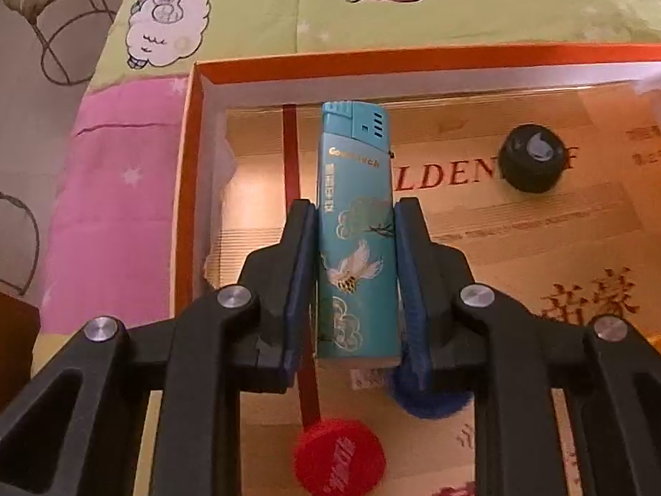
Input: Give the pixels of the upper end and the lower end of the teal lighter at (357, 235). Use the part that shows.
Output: (354, 100) and (360, 369)
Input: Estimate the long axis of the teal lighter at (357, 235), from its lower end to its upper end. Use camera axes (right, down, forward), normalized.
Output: [0.01, -0.94, 0.34]
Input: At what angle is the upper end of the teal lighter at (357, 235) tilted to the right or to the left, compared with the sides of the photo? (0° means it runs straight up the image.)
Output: 1° left
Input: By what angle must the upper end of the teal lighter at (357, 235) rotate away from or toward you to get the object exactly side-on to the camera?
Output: turn it 24° toward me
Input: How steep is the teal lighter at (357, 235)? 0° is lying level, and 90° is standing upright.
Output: 1°
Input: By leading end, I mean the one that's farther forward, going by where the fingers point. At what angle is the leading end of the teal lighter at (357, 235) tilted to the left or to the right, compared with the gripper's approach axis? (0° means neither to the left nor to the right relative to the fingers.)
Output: 1° left
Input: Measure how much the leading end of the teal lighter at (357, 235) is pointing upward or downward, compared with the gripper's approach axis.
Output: 35° up
